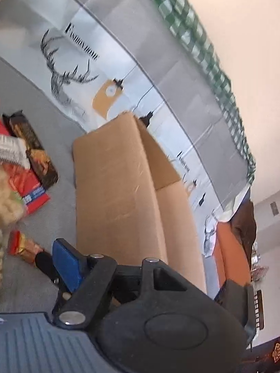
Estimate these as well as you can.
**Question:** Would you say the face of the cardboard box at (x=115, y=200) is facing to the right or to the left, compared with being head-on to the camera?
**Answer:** To the left.

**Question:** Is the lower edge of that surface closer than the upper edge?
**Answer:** Yes.

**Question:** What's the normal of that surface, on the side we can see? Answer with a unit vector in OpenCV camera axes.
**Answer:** [-0.45, -0.40, -0.80]

